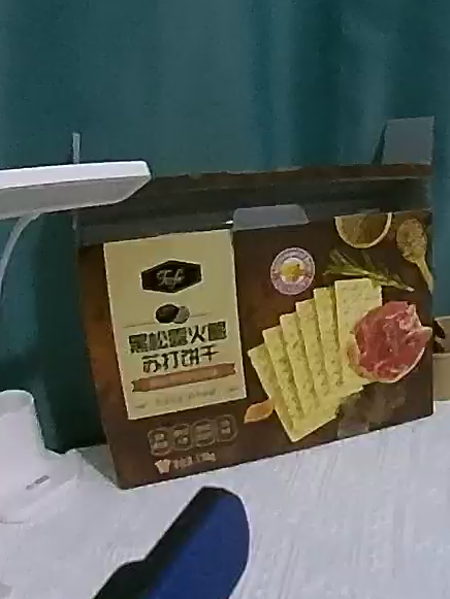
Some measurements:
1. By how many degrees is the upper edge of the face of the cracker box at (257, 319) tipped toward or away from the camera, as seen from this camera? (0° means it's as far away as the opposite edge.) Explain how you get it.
Normal (right, down, forward): (0.22, 0.22, -0.95)
Result: Toward the camera by 15°.
